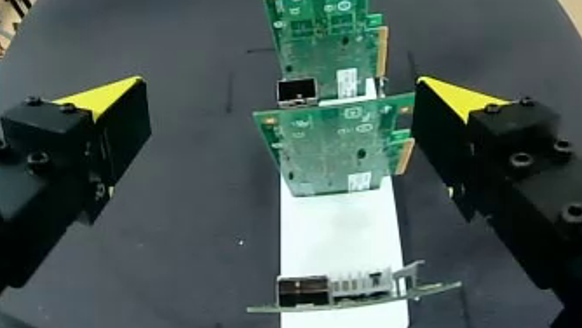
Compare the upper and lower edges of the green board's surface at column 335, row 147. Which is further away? lower
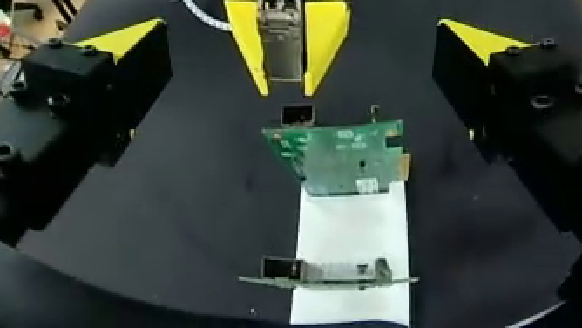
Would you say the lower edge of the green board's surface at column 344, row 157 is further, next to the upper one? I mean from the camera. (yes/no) yes
